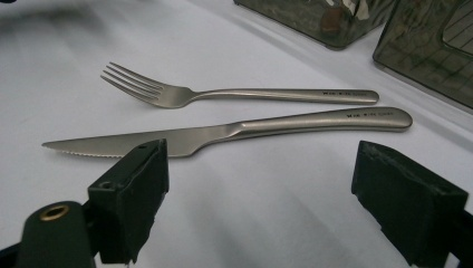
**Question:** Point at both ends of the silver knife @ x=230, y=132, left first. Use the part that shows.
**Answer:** x=43, y=154 and x=411, y=111

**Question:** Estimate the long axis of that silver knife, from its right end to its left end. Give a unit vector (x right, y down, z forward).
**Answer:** [-0.99, 0.12, -0.01]

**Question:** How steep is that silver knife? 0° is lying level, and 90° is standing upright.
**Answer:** 1°

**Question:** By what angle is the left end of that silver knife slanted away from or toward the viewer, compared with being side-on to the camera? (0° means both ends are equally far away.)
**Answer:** away from the viewer by 2°

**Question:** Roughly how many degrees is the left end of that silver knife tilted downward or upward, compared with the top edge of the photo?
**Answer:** downward by 7°

